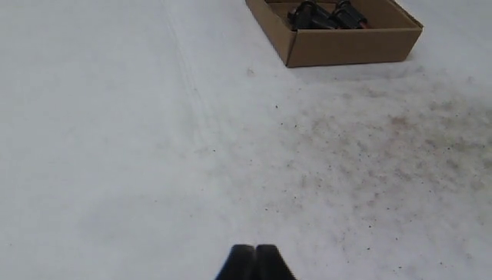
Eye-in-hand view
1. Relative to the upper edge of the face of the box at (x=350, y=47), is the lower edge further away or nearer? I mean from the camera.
Further away.
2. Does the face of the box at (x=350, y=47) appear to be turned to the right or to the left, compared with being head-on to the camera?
Right.
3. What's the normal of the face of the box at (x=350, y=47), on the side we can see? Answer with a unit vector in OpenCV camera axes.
(0.30, 0.71, -0.63)
